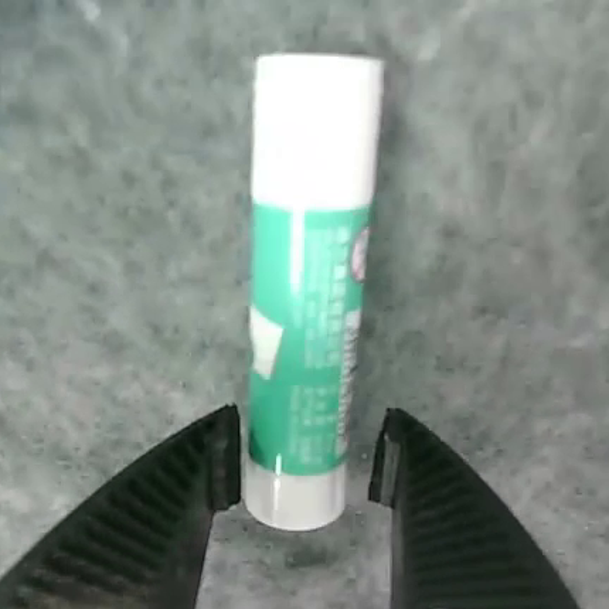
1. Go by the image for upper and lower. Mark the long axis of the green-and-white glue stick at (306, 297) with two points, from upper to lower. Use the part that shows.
(315, 53) and (297, 531)
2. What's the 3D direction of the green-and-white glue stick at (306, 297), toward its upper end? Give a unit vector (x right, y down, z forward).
x=0.04, y=-0.95, z=-0.30
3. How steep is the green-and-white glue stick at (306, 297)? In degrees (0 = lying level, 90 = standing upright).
2 degrees
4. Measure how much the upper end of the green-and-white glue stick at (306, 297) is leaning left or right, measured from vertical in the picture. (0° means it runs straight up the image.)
2 degrees right
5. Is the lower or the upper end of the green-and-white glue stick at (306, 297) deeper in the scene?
Lower
